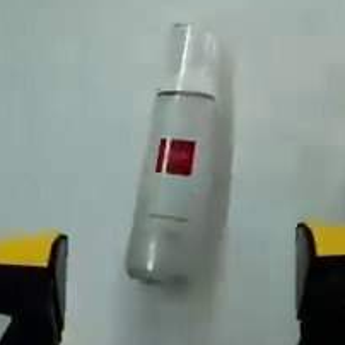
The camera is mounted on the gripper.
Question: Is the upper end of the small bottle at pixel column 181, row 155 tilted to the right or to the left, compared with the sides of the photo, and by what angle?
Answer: To the right by 7°

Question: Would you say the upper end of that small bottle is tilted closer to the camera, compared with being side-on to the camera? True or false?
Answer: False

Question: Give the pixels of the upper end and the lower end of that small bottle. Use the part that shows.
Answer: column 197, row 25 and column 163, row 284

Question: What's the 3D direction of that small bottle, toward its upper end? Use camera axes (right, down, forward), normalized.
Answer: x=0.13, y=-0.96, z=0.25

